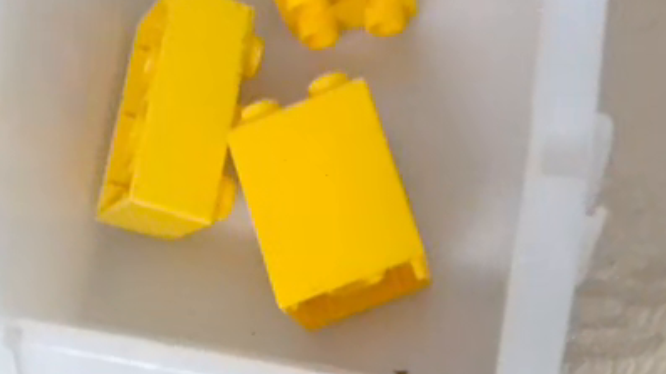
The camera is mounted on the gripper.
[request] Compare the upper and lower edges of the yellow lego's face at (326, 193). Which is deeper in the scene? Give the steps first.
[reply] Normal (right, down, forward): (-0.17, -0.25, -0.95)
Result: upper
